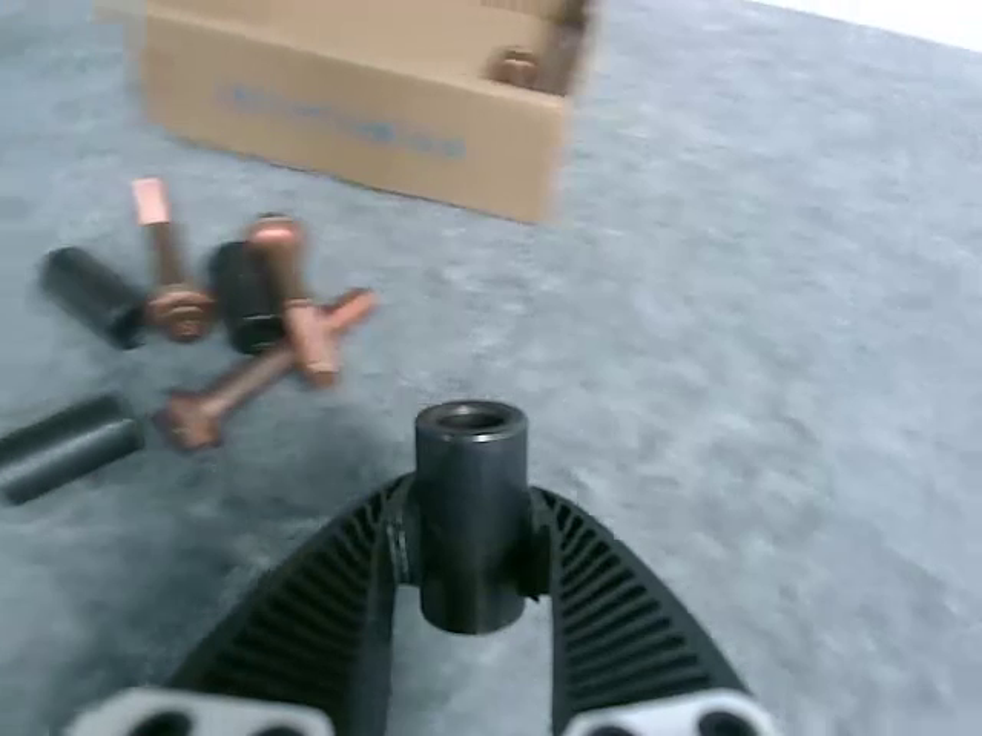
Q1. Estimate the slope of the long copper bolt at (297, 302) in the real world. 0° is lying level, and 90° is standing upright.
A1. 7°

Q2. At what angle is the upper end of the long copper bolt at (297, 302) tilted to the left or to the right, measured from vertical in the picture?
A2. left by 17°

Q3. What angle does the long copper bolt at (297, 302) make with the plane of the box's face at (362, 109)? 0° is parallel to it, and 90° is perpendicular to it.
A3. 56°

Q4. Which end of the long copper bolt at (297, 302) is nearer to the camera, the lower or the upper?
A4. lower

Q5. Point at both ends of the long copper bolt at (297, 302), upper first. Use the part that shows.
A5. (270, 214) and (323, 386)

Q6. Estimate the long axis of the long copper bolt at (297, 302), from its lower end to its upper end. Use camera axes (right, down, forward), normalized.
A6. (-0.36, -0.70, 0.62)

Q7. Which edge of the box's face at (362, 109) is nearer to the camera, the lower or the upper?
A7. upper

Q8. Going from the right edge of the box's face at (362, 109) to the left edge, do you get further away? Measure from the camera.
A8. yep

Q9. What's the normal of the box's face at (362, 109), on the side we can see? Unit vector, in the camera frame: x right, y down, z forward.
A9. (-0.21, 0.81, -0.55)

